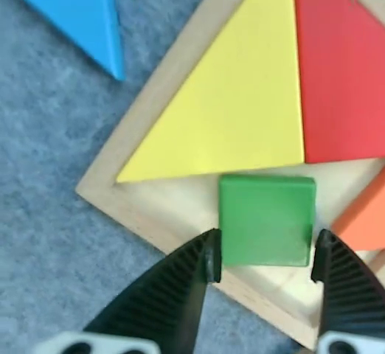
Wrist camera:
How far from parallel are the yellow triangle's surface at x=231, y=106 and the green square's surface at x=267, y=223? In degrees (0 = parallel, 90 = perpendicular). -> 1°
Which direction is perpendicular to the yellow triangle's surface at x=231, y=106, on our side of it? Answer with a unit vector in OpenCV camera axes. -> (-0.16, 0.29, -0.94)
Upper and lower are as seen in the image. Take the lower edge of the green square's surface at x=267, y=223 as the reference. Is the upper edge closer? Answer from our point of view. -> Yes
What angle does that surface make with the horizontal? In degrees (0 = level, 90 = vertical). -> 1°
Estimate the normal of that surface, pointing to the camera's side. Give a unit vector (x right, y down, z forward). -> (-0.17, 0.31, -0.94)
